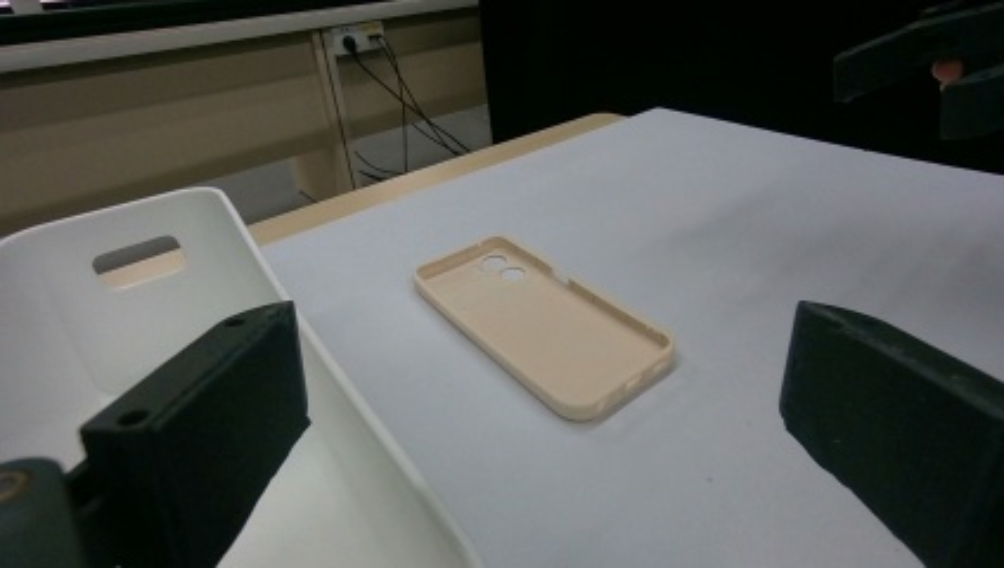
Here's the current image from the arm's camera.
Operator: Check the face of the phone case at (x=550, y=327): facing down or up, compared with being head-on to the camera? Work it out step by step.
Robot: Normal (right, down, forward): [-0.03, -0.85, -0.53]
Result: up
